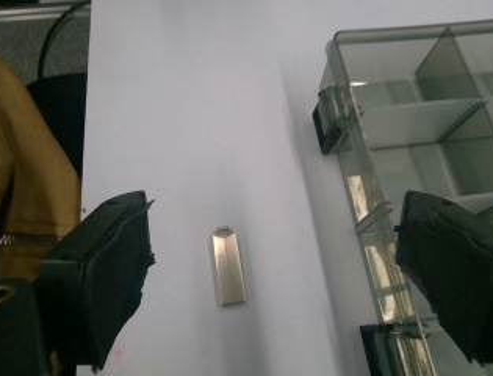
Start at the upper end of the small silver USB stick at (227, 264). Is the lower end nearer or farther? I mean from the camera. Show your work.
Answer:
Ends: lower (231, 303); upper (224, 226)
Axis, upper to lower (right, down, forward): (0.11, 0.93, -0.34)
Result: nearer
